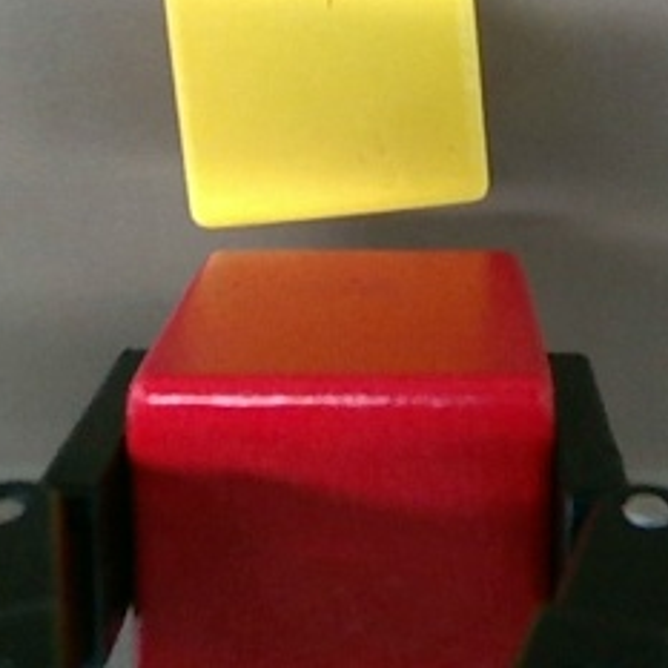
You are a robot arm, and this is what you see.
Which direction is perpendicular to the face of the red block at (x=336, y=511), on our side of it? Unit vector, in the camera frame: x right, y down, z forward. x=-0.07, y=0.38, z=-0.92
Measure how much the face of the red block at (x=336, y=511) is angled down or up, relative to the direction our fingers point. 0 deg.
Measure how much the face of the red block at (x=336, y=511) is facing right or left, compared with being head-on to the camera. 4 deg left.
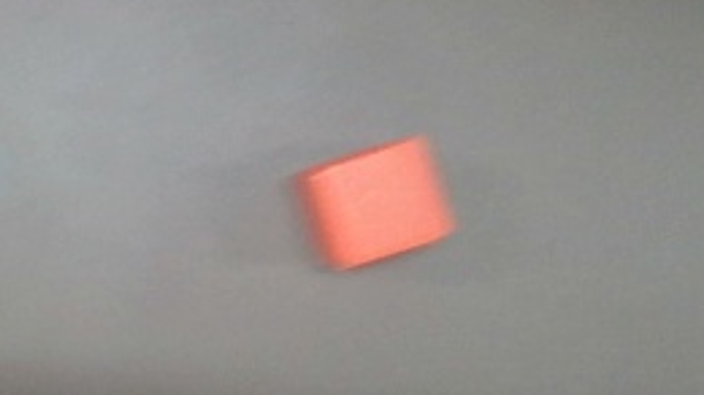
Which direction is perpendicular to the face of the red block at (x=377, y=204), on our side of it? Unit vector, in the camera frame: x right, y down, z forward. x=0.27, y=0.00, z=-0.96
